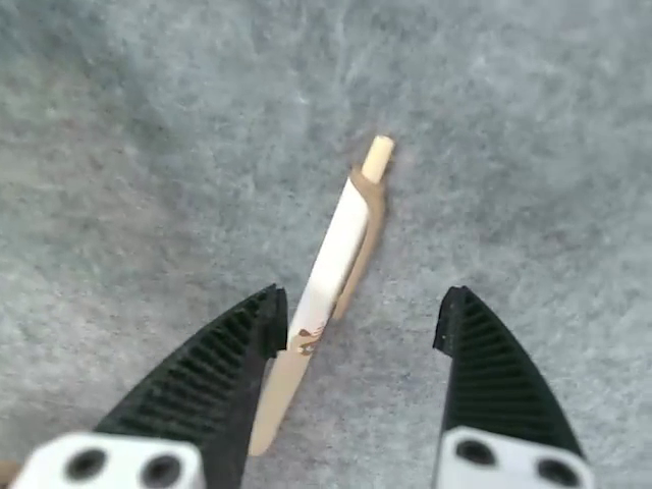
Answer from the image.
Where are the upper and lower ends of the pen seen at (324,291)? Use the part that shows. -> (392,139) and (252,455)
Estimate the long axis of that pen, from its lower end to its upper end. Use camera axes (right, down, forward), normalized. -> (0.33, -0.80, -0.50)
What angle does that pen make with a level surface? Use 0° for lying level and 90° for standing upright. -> 0 deg.
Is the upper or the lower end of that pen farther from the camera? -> The lower end.
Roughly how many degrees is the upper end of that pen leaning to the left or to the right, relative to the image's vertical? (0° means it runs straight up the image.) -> To the right by 24 deg.
